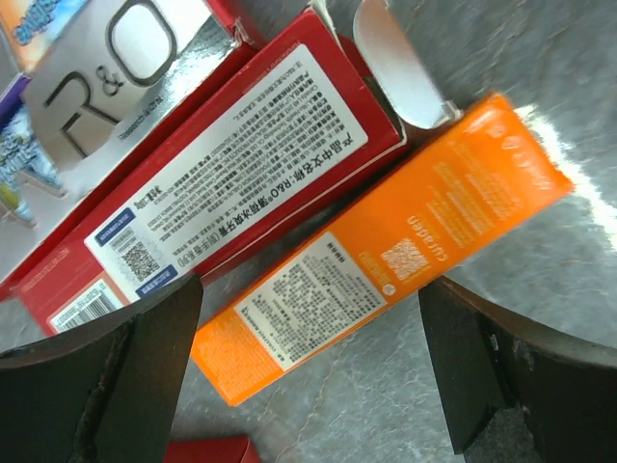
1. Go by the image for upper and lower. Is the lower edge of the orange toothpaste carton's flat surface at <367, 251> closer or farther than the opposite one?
Farther.
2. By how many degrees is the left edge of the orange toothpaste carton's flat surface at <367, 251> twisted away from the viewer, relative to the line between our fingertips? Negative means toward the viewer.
14
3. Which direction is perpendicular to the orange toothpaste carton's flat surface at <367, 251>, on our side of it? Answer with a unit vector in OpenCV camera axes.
x=-0.25, y=0.22, z=-0.94
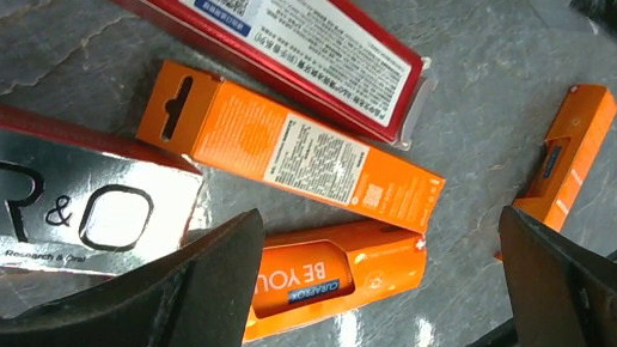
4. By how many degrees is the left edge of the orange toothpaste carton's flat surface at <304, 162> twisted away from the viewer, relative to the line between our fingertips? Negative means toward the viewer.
-40
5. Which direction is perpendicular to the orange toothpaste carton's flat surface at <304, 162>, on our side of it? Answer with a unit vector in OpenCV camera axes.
x=0.52, y=0.22, z=-0.83
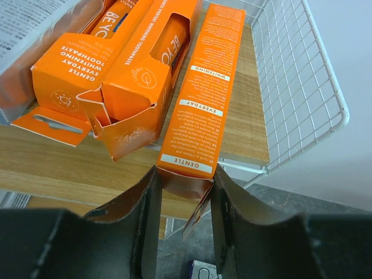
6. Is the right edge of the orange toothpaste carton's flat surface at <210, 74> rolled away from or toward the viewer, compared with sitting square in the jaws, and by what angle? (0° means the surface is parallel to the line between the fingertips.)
Away by 8°.
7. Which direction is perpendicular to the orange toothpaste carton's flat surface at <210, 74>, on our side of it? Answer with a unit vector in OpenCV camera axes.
x=0.12, y=-0.47, z=-0.87
